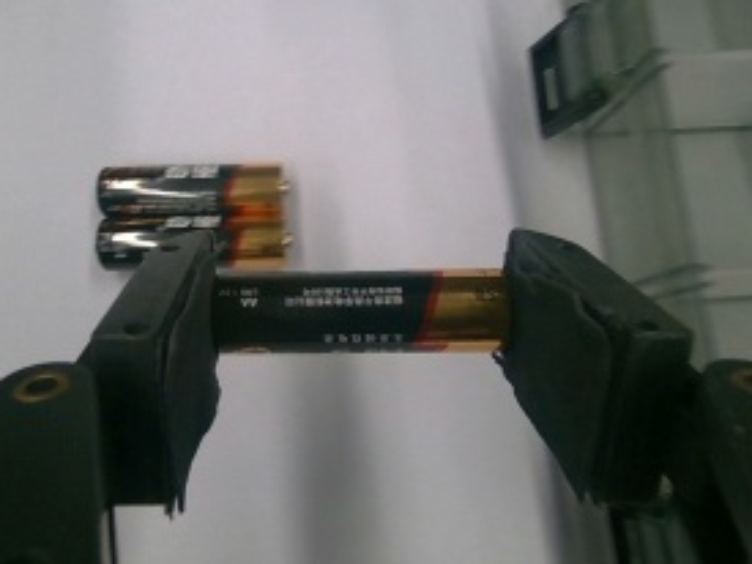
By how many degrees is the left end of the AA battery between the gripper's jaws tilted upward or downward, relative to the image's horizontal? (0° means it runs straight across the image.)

0 deg.

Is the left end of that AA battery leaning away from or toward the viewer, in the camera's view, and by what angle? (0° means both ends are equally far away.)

2 deg toward the viewer.

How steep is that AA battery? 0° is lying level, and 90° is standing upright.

2 deg.

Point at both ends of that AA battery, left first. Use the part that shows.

[214, 314] and [507, 312]

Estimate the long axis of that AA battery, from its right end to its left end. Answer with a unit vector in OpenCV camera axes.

(-1.00, 0.01, -0.07)

